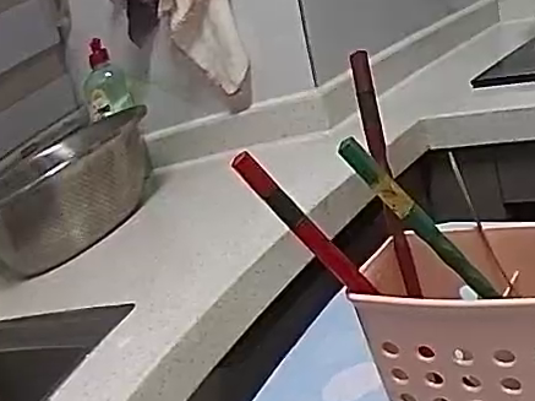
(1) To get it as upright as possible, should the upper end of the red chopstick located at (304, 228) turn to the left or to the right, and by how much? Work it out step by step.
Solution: Ends: upper (235, 155); lower (376, 300)
Axis, lower to upper (right, down, forward): x=-0.69, y=-0.67, z=-0.28
Up: x=-0.33, y=-0.89, z=-0.30
Result: turn it 24° right
